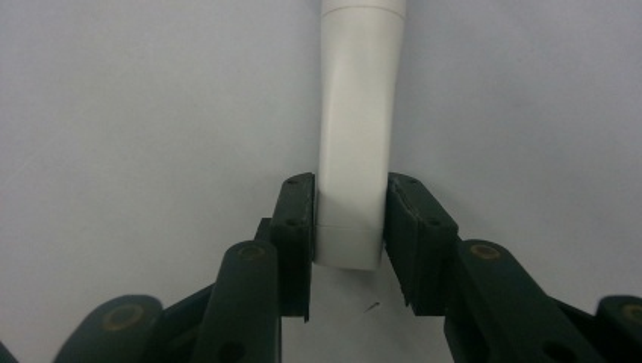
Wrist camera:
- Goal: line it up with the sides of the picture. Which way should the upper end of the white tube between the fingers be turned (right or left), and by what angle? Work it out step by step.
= Ends: upper [360, 0]; lower [347, 267]
Result: turn it left by 3 degrees
